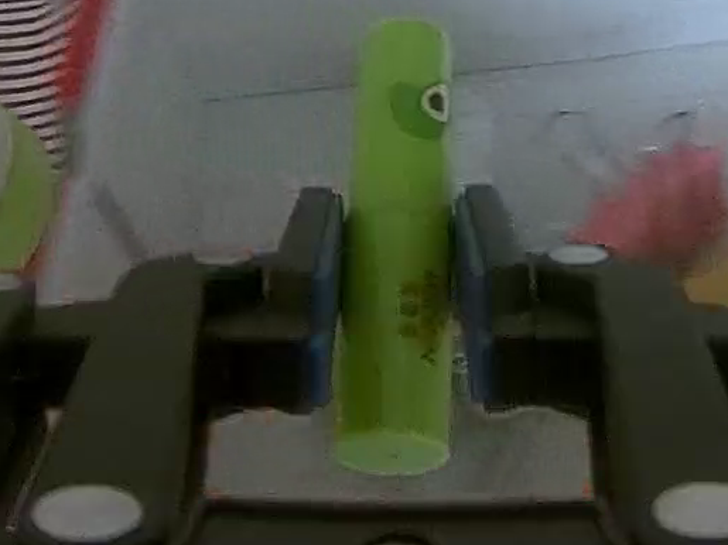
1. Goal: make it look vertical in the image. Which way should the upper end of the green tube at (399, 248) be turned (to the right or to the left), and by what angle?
turn it to the left by 3 degrees
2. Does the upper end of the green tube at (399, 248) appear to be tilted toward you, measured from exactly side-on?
no
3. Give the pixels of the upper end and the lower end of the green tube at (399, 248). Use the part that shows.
(412, 20) and (386, 474)
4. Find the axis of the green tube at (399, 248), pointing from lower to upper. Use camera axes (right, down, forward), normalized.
[0.07, -0.86, 0.51]
